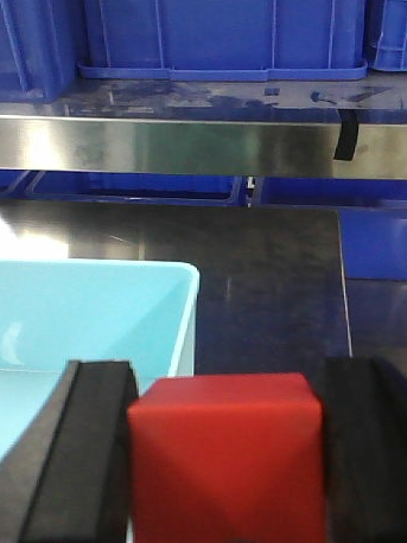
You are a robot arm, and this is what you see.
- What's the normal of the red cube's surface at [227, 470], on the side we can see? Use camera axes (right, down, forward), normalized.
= (0.00, 0.20, -0.98)
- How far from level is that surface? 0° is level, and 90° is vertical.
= 64 deg
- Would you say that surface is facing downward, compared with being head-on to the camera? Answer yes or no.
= Yes
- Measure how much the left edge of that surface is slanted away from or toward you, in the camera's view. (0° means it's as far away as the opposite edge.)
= Toward by 2 deg
